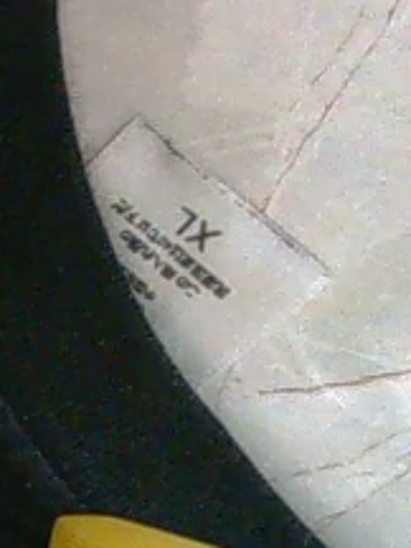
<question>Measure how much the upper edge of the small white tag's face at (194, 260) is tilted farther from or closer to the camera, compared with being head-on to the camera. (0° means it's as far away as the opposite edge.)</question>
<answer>19 deg closer</answer>
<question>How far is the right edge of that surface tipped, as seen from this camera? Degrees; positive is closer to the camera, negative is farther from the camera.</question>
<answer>-7</answer>
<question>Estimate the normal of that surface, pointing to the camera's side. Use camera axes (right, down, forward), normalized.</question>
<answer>x=0.12, y=0.34, z=-0.93</answer>
